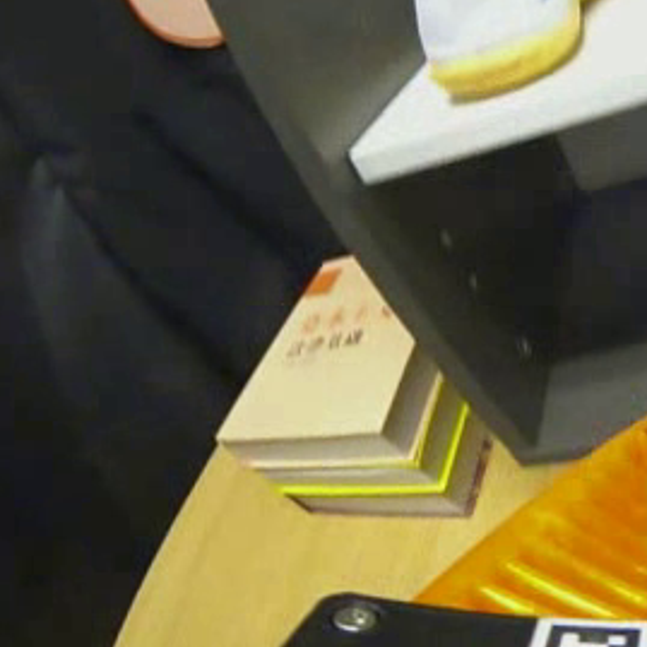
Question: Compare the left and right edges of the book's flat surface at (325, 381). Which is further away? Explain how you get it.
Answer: Normal (right, down, forward): x=-0.55, y=-0.68, z=-0.49
Result: The left edge.

